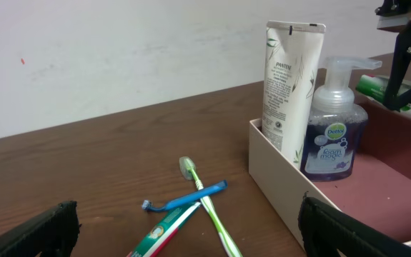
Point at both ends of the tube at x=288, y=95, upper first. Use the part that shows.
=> x=295, y=18 and x=281, y=166
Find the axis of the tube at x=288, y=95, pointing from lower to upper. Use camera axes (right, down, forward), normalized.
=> x=-0.04, y=-0.92, z=-0.39
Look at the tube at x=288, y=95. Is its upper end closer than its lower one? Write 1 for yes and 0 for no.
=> 1
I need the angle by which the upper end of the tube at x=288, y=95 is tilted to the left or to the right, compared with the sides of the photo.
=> 5° to the right.
